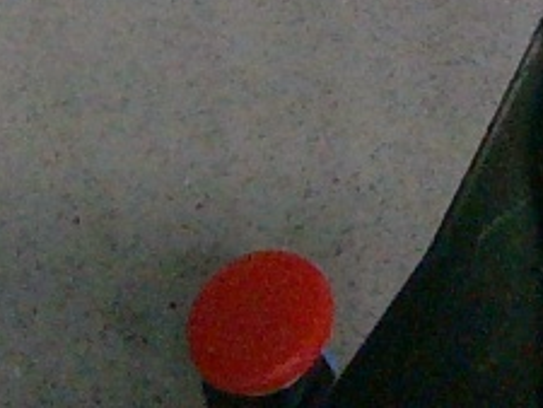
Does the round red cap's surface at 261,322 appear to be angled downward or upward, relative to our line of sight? Up
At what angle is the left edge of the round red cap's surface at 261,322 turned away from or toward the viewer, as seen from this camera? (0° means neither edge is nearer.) 8 degrees away
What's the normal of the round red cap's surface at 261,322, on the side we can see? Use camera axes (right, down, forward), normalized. x=-0.11, y=-0.60, z=-0.79
